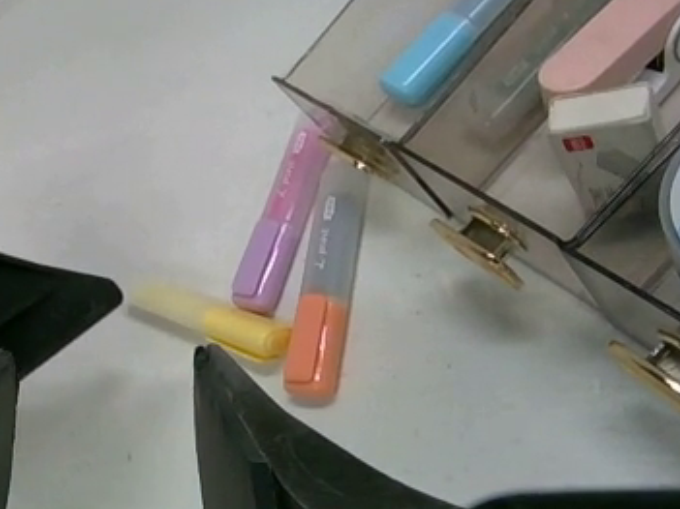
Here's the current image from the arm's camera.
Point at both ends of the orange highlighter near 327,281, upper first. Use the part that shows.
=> 345,160 and 309,402
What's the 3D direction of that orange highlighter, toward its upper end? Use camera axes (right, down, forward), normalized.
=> x=0.12, y=-0.86, z=0.50
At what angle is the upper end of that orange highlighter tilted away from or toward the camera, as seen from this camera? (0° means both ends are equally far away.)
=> 29 degrees away.
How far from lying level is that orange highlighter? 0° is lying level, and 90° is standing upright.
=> 4 degrees.
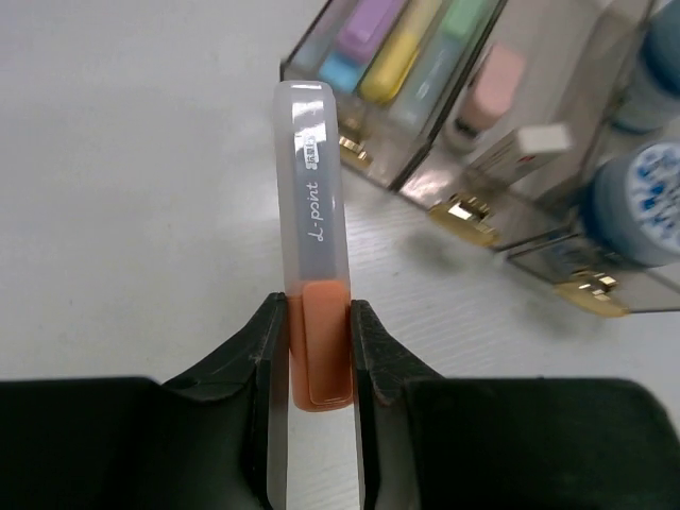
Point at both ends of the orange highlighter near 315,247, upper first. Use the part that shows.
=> 304,80 and 326,410
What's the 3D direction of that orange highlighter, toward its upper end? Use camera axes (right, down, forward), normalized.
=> x=-0.07, y=-0.99, z=0.13
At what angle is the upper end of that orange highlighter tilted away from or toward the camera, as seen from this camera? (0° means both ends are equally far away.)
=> 10 degrees away.
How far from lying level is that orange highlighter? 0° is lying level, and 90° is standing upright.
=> 3 degrees.
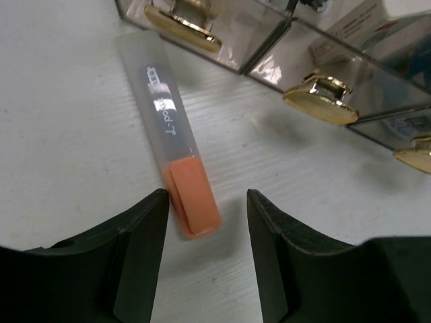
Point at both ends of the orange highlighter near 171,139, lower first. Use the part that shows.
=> 205,235 and 134,31
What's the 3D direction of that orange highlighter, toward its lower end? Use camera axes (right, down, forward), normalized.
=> x=0.33, y=0.94, z=-0.03
